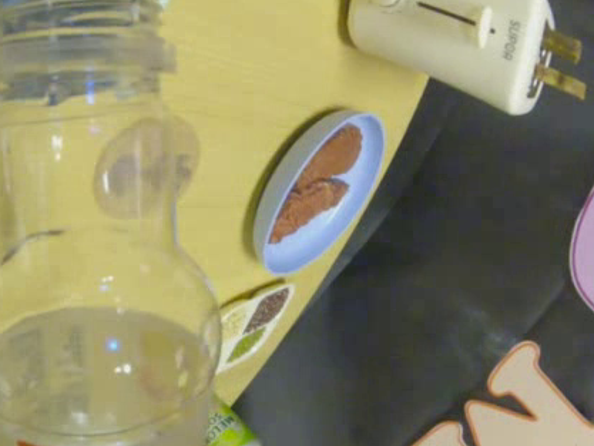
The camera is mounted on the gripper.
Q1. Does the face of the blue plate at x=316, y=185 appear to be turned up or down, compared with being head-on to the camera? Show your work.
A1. Normal (right, down, forward): (0.76, 0.52, -0.38)
Result: Down

